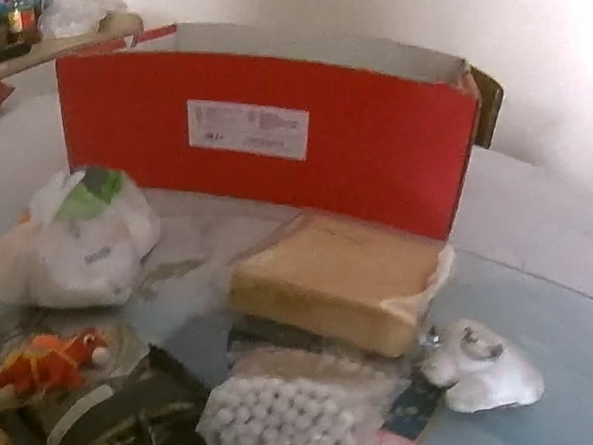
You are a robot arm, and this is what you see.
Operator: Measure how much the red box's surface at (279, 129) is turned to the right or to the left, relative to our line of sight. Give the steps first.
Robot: Normal (right, down, forward): (-0.25, 0.45, -0.86)
Result: Left by 16 degrees.
